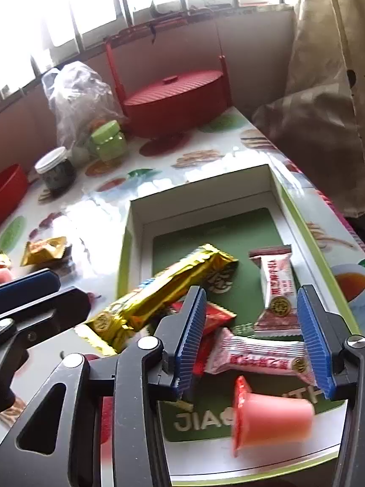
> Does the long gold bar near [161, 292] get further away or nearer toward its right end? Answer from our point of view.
Further away
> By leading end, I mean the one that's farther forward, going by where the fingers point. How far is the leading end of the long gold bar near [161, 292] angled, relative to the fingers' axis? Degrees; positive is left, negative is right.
-32
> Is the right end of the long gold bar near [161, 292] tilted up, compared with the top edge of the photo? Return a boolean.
True
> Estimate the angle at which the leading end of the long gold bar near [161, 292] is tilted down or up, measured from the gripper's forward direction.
Up by 11°
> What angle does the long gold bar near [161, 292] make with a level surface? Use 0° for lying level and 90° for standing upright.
20°
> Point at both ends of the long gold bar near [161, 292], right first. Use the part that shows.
[226, 244] and [97, 339]
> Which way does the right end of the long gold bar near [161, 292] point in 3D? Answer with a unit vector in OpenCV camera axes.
[0.70, -0.42, 0.58]
